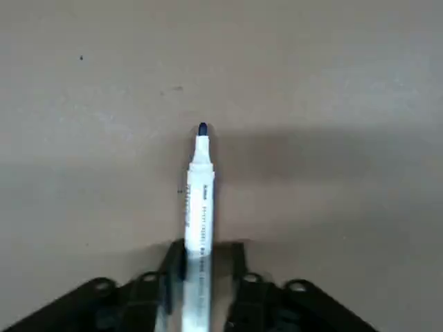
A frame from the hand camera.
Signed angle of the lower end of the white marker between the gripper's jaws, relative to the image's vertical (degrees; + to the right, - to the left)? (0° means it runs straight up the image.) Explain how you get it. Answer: Ends: lower column 196, row 331; upper column 202, row 123
Result: -2
